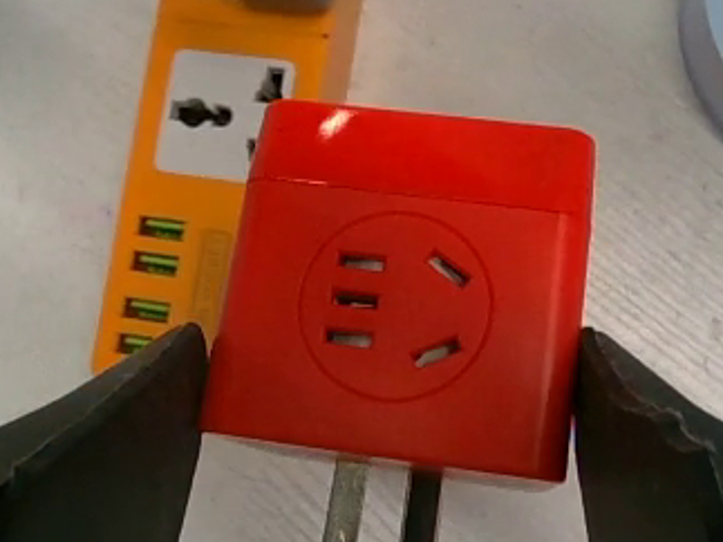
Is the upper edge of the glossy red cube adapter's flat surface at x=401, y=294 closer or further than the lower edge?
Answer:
Further.
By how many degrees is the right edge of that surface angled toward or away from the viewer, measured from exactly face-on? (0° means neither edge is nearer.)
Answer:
6 deg toward.
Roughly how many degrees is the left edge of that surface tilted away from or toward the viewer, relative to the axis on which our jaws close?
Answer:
4 deg away.
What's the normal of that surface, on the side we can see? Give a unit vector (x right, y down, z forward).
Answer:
x=-0.14, y=-0.24, z=-0.96
